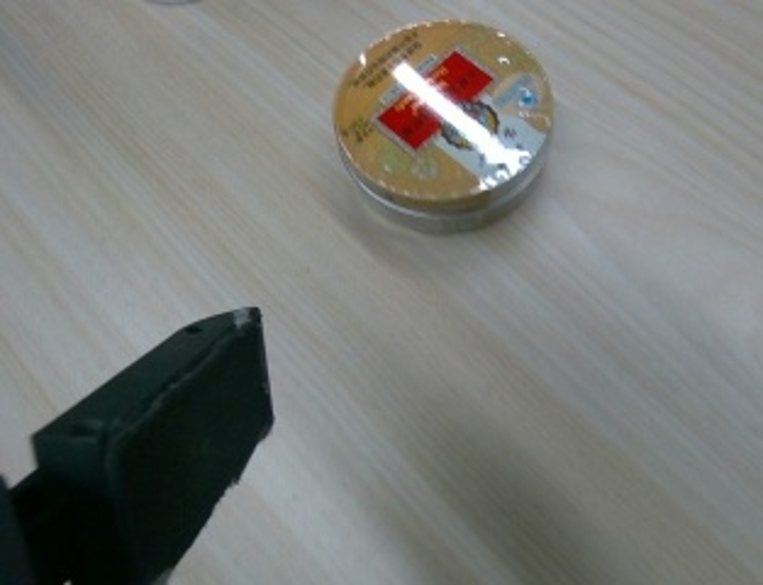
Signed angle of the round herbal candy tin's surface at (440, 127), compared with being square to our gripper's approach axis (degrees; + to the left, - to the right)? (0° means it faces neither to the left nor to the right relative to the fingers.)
2
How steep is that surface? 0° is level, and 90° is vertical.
1 degree
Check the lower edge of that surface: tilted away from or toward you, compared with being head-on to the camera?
Toward
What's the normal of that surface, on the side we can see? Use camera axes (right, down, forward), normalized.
x=-0.19, y=-0.30, z=-0.94
